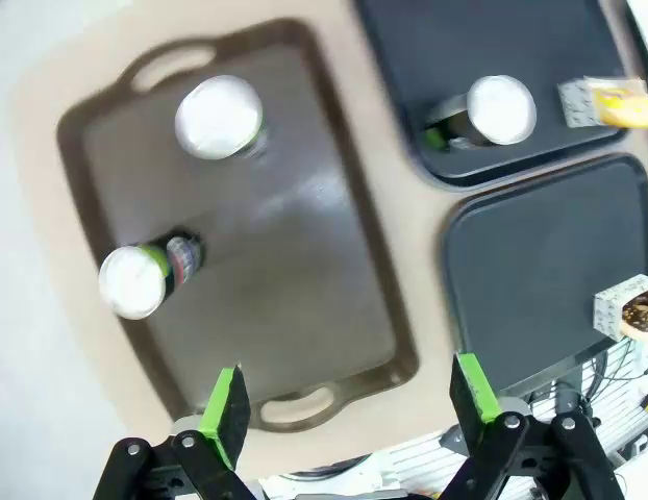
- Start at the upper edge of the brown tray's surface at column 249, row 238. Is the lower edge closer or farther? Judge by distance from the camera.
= farther
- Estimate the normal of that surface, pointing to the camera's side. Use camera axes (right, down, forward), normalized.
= (0.06, 0.21, -0.98)
